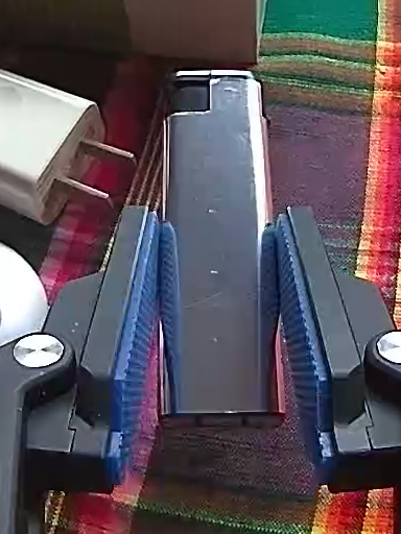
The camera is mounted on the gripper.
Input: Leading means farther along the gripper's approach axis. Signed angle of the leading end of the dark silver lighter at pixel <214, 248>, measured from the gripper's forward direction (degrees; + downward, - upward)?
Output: -35
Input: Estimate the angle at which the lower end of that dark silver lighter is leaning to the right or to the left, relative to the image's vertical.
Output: Right by 3°
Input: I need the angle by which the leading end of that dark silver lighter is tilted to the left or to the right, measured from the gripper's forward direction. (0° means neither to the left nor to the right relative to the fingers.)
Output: Left by 3°
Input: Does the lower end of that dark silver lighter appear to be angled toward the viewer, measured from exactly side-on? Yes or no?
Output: Yes
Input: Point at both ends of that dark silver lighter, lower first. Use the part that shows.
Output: <224, 423> and <205, 70>
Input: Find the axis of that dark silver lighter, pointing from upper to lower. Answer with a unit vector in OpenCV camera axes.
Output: x=0.04, y=0.93, z=-0.38
